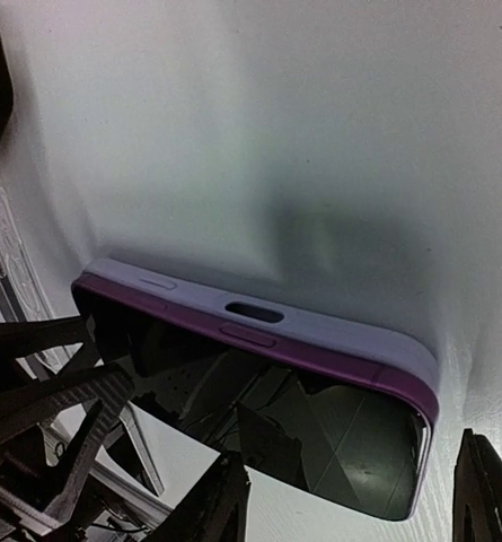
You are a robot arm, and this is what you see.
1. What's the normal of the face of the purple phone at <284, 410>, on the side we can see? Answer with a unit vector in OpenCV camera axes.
x=-0.58, y=0.44, z=-0.69
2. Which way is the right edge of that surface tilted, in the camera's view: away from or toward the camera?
Toward.
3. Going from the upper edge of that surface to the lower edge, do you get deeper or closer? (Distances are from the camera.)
Deeper.
